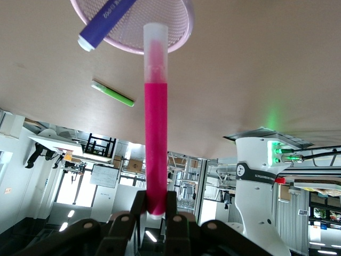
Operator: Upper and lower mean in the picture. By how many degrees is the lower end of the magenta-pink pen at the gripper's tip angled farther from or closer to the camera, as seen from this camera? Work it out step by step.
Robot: Ends: lower [157, 218]; upper [155, 23]
Axis, upper to lower (right, down, forward): (0.00, 0.98, 0.19)
Result: 11° farther
